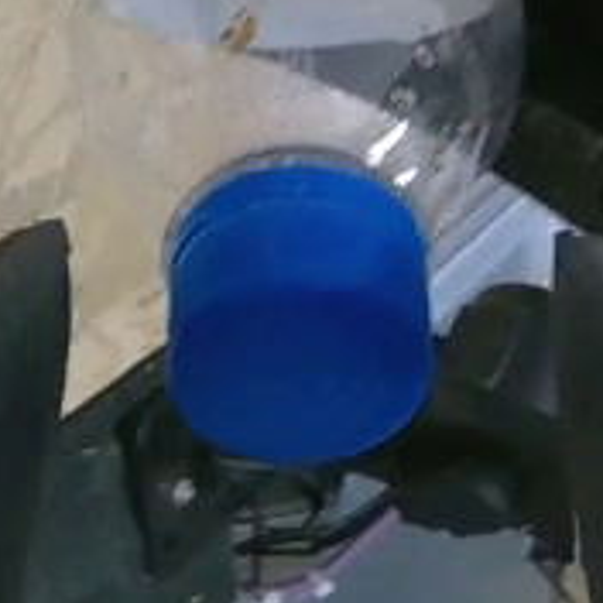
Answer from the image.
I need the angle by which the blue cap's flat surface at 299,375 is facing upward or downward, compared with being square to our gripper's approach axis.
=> Up by 22°.
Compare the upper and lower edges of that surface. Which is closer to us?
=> Upper.
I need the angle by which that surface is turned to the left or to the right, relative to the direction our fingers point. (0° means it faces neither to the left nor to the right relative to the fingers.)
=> Right by 4°.
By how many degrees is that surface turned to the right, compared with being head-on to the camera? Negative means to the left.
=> 2
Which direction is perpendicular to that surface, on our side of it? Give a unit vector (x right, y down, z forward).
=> x=0.02, y=0.61, z=-0.79
